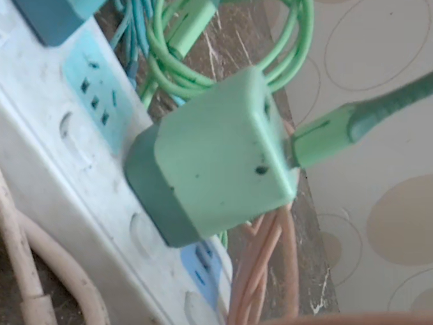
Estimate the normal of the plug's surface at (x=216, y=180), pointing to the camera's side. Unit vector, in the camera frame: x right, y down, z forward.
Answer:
x=-0.03, y=0.51, z=-0.86
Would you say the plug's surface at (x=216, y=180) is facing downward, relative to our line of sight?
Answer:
Yes
